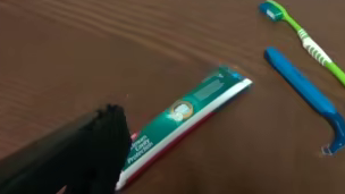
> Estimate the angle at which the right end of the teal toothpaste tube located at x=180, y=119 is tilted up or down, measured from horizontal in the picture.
40° up.
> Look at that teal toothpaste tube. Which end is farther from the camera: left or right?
The right end.
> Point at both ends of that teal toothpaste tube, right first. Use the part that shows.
x=241, y=68 and x=109, y=179
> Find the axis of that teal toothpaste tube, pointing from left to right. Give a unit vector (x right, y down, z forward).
[0.68, -0.51, 0.52]
